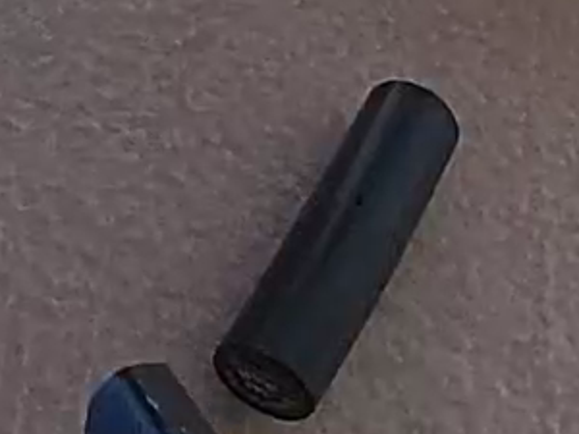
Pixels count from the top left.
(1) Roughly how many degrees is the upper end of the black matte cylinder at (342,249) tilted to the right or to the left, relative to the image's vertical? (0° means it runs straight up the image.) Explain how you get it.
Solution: Ends: upper (426,88); lower (249,405)
Result: 29 degrees right
